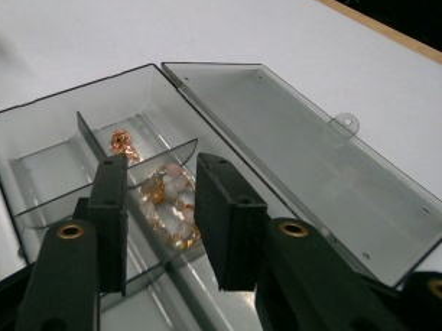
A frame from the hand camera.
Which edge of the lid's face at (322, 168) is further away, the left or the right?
right
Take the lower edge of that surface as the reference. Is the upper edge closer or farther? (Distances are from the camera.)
farther
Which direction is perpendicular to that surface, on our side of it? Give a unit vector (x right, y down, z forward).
x=0.24, y=-0.60, z=-0.76
